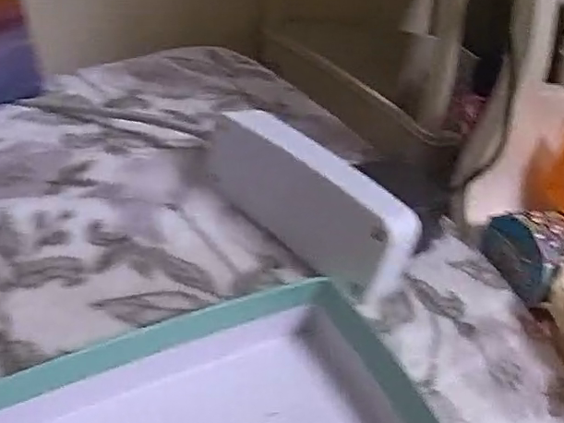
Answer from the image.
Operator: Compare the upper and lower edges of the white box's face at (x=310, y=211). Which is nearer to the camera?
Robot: the upper edge
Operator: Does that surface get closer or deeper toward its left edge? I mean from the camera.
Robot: deeper
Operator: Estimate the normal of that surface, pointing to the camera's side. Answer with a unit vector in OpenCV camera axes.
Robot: (-0.64, 0.20, -0.74)
